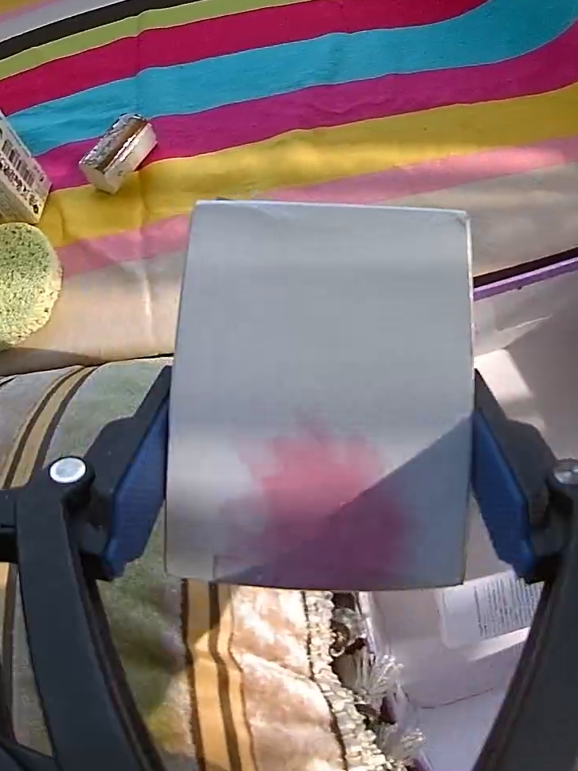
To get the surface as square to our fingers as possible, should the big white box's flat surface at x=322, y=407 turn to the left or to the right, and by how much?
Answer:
turn it 1° left
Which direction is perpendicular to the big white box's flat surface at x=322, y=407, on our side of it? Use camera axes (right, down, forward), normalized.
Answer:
x=-0.04, y=-0.01, z=-1.00
